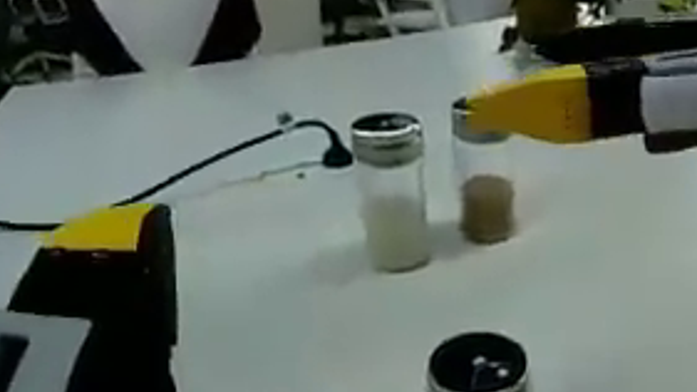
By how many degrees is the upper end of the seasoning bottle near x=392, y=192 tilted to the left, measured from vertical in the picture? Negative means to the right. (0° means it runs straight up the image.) 6
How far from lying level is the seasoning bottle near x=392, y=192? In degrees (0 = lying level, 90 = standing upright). 90°
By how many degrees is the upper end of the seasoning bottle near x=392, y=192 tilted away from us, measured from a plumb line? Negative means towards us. 0
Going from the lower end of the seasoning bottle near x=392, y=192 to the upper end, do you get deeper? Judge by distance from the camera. no
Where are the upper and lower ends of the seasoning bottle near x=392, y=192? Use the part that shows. x=385, y=112 and x=401, y=271
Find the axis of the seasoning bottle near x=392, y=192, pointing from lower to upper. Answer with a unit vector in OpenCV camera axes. (-0.10, -0.87, -0.48)
